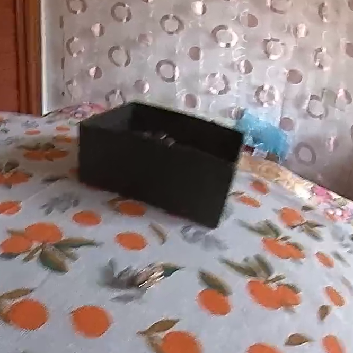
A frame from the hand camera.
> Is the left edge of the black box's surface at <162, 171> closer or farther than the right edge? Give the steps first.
Normal (right, down, forward): [-0.27, 0.34, -0.90]
Result: farther
